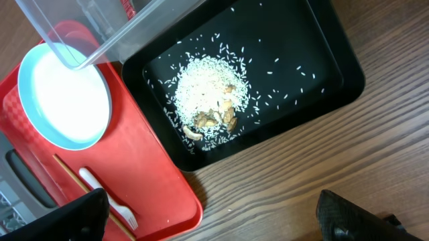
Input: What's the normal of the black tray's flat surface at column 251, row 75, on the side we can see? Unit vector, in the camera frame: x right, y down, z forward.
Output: x=-0.22, y=0.27, z=-0.94
